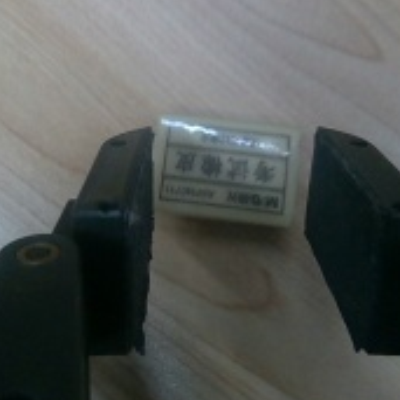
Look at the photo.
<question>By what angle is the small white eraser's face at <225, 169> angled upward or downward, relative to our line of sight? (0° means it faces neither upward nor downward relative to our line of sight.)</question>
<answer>4 degrees up</answer>
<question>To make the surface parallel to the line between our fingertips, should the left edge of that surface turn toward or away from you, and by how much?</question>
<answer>Turn it 4 degrees toward me</answer>
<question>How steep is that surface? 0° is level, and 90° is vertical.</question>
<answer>3 degrees</answer>
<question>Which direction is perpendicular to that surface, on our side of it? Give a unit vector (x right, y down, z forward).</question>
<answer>x=-0.03, y=-0.01, z=-1.00</answer>
